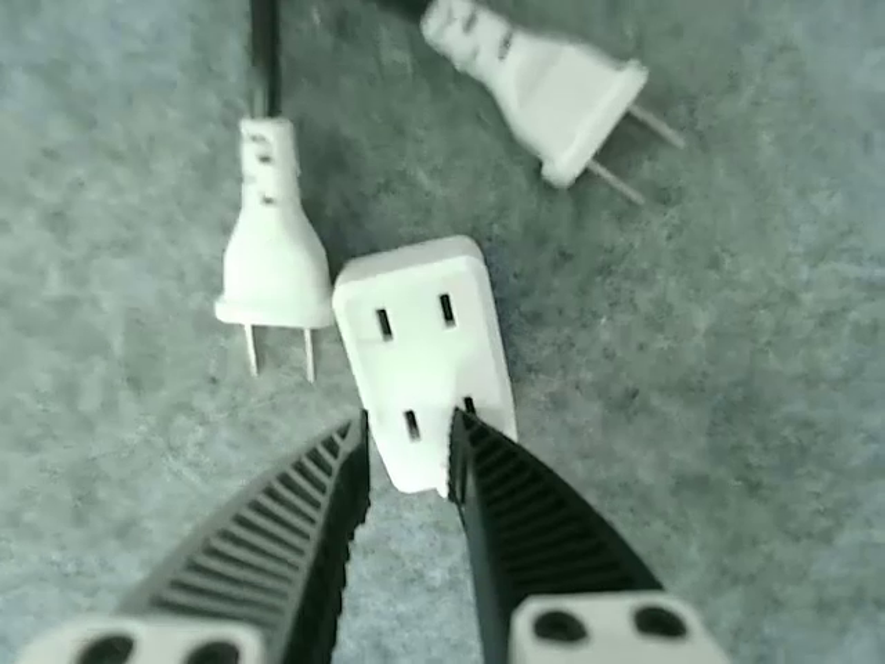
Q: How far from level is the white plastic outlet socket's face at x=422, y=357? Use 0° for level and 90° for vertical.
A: 5°
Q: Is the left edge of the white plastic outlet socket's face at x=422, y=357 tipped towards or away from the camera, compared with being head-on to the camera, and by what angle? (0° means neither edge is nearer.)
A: 1° away from the camera
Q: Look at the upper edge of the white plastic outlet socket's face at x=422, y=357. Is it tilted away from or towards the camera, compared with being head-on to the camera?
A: towards the camera
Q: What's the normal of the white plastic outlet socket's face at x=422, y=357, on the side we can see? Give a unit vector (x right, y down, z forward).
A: [0.01, 0.37, -0.93]
